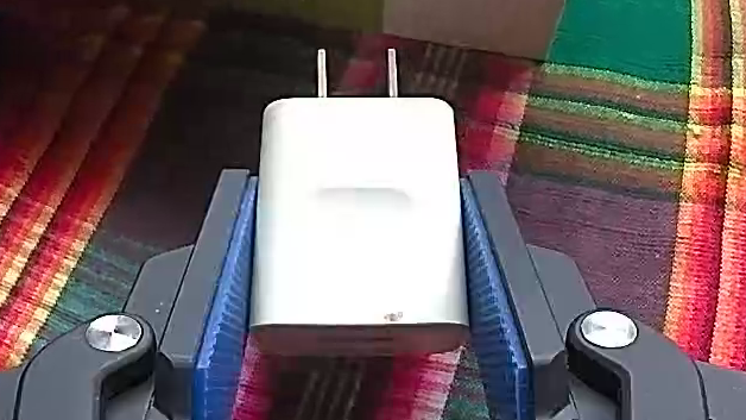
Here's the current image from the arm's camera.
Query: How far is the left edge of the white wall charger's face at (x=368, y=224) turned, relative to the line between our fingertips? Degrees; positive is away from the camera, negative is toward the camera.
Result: 1
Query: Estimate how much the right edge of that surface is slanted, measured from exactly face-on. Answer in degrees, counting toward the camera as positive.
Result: 0
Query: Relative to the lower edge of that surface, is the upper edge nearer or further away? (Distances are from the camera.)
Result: further away
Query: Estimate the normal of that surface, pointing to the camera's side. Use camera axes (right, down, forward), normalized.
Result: (0.01, -0.41, -0.91)
